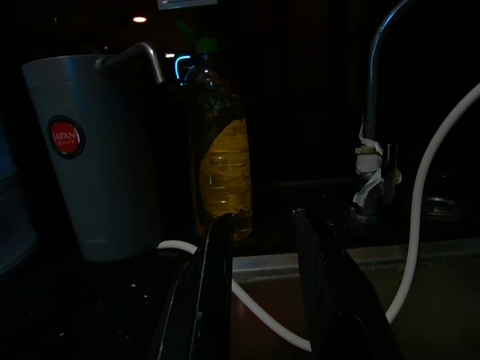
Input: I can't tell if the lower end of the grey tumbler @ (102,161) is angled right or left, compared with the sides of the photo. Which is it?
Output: Right.
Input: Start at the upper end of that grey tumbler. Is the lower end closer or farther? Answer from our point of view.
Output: Farther.
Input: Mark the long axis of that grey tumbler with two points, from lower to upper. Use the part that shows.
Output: (132,255) and (68,56)
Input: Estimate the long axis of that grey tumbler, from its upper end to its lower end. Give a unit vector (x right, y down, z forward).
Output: (0.17, 0.93, 0.32)
